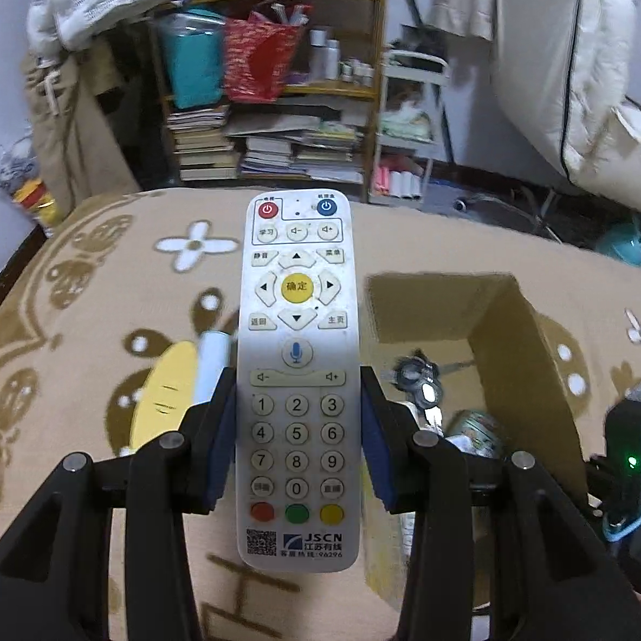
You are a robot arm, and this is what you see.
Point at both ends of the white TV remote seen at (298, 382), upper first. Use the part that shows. (298, 189) and (298, 572)
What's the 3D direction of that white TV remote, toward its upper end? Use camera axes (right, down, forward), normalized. (-0.02, -0.98, 0.20)
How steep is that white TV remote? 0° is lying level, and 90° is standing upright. 24 degrees
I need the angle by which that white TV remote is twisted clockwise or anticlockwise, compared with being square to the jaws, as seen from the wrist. 0 degrees
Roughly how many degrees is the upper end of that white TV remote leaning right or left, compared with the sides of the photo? 0 degrees
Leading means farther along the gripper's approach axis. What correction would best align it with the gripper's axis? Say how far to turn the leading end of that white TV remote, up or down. turn it down by 58 degrees
